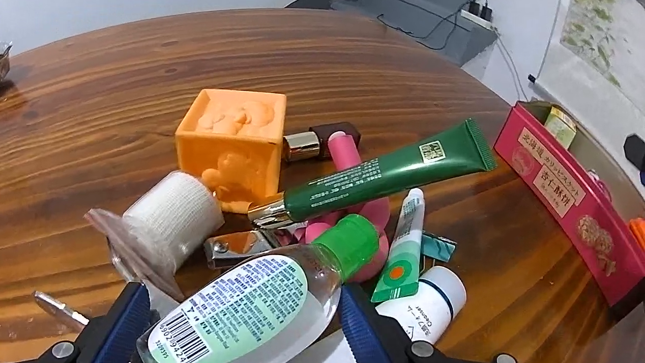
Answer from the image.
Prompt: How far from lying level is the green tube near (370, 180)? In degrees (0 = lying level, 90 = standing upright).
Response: 37 degrees

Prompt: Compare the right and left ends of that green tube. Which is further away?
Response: the left end

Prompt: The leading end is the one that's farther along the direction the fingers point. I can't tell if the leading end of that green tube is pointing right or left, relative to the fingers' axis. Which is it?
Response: left

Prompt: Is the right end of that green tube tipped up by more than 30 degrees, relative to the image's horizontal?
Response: no

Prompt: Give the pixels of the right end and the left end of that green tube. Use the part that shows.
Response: (489, 139) and (249, 219)

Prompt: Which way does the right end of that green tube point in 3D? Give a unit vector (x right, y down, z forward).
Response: x=0.90, y=-0.31, z=-0.31

